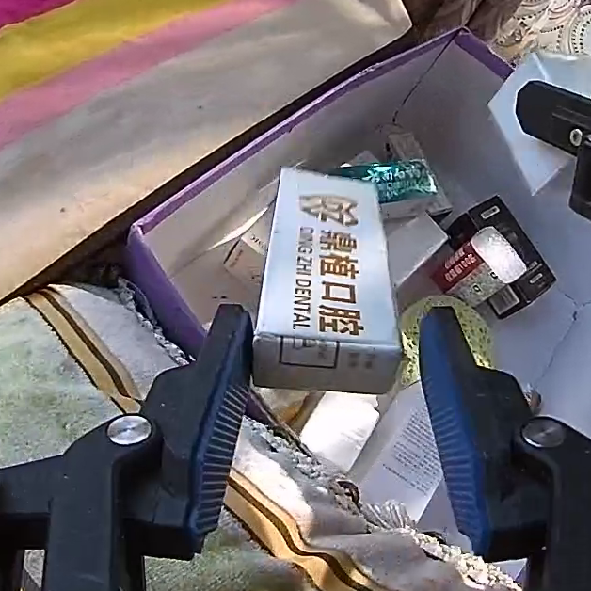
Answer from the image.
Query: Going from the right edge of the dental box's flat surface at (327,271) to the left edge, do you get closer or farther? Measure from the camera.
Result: Closer
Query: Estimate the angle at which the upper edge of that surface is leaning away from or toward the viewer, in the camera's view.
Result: 43 degrees away from the viewer
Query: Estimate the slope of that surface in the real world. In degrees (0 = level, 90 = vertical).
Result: 20 degrees
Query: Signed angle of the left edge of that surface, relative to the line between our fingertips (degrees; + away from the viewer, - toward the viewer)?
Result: -8
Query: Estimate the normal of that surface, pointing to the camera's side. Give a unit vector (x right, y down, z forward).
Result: [0.11, -0.64, -0.76]
